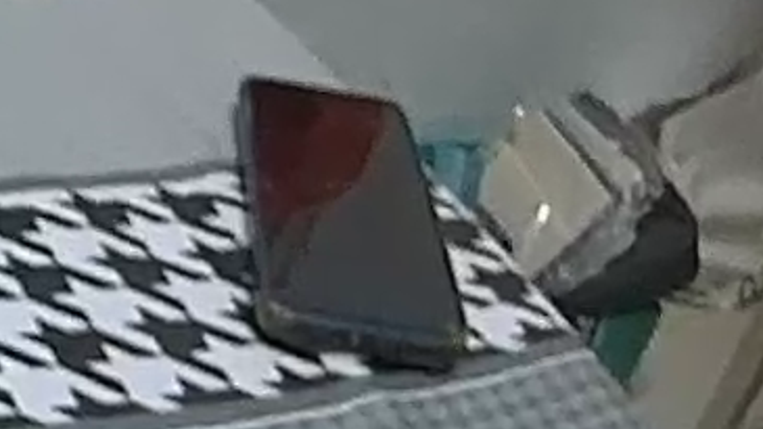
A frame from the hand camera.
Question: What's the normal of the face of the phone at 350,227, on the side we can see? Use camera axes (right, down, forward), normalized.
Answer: (0.29, -0.82, -0.50)

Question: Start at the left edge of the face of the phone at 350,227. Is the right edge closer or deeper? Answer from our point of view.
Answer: deeper

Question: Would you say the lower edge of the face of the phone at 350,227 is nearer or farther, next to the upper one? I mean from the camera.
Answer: nearer

